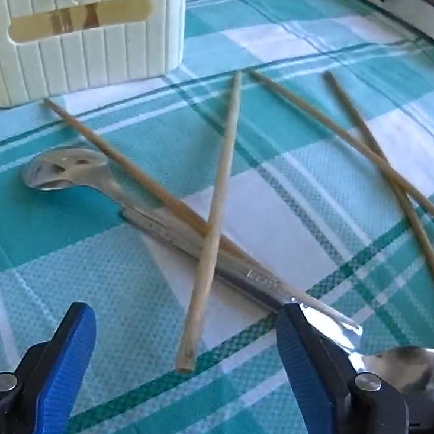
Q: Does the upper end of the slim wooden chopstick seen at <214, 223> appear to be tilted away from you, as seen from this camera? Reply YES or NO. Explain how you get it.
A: Ends: upper <240, 72>; lower <184, 373>
Axis, lower to upper (right, down, forward): x=0.14, y=-0.76, z=0.63
Result: YES
